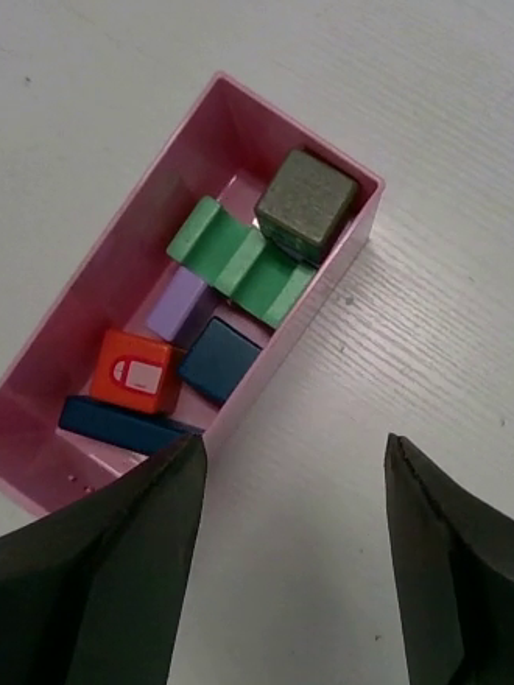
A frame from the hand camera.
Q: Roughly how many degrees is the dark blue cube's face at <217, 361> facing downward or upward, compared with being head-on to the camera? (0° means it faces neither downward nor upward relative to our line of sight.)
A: 4 deg upward
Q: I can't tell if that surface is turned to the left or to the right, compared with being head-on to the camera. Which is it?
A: To the left
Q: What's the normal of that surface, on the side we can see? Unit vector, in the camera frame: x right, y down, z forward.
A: [-0.10, -0.10, -0.99]
